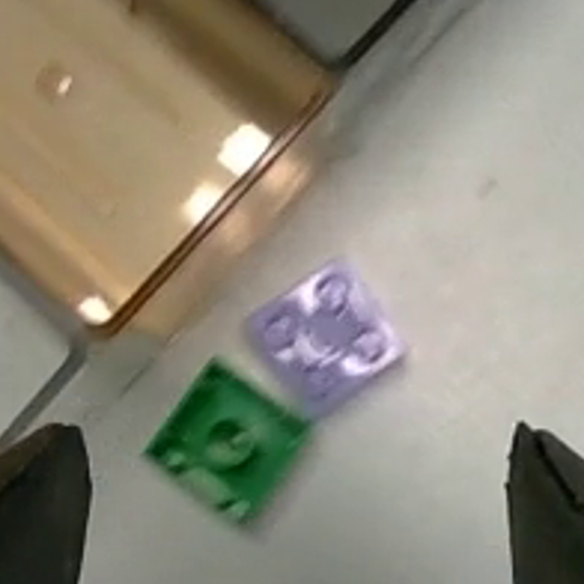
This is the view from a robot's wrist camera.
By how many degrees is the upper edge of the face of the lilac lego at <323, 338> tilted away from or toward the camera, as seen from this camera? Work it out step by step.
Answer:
Normal (right, down, forward): (-0.11, -0.11, -0.99)
Result: 4° away
